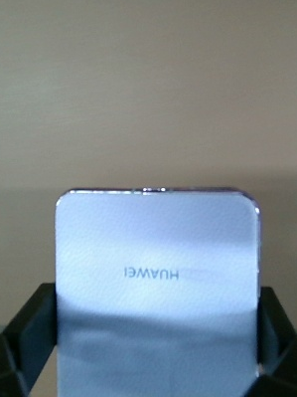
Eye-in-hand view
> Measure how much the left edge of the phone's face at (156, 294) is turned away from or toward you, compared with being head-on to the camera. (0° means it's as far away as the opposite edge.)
11 deg away from me.
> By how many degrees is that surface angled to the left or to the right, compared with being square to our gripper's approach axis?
6 deg to the left.
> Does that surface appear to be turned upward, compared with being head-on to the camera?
No.
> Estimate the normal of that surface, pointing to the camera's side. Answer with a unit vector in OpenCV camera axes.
(-0.20, 0.08, -0.98)
